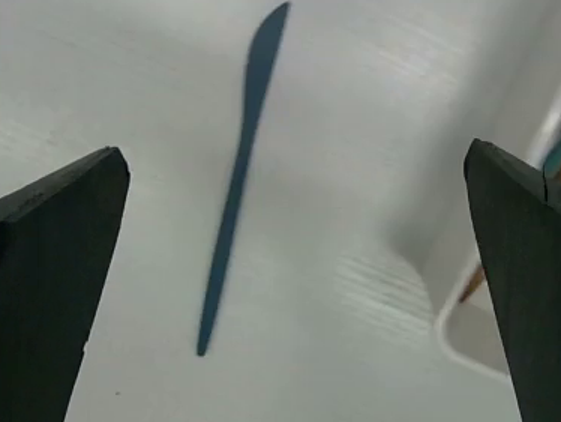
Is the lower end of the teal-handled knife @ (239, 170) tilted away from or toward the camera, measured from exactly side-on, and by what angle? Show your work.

Ends: lower (201, 355); upper (275, 0)
Axis, upper to lower (right, down, forward): x=-0.20, y=0.95, z=0.26
Result: 13° away.

